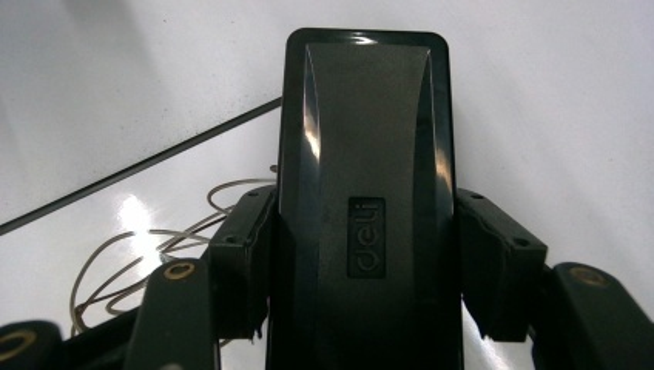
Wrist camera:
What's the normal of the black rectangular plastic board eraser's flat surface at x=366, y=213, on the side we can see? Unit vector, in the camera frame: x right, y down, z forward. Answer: [0.01, -0.16, -0.99]
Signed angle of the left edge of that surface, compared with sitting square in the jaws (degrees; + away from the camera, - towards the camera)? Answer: 0
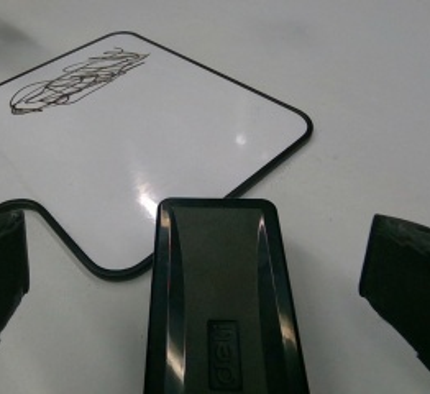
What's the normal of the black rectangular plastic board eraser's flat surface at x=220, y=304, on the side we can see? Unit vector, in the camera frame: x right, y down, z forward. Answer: [0.04, -0.63, -0.77]
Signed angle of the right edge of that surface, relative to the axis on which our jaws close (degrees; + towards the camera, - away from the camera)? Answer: 5
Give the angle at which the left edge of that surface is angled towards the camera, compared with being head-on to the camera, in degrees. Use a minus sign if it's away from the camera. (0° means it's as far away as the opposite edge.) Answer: 4
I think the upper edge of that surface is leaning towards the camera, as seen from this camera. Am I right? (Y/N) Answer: N
